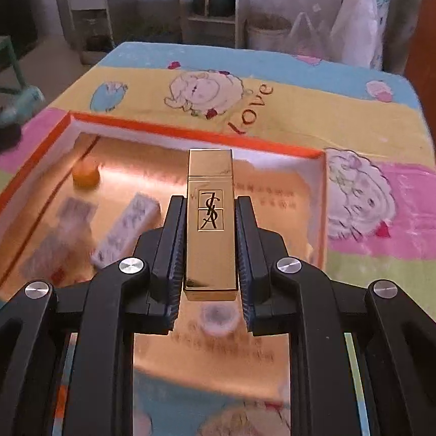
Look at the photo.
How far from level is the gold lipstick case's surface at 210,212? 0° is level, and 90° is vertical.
8 degrees.
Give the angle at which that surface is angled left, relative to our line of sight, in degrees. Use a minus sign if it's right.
8
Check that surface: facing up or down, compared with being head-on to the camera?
Up.
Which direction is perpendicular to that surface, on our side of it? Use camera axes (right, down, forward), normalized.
[-0.11, -0.46, -0.88]
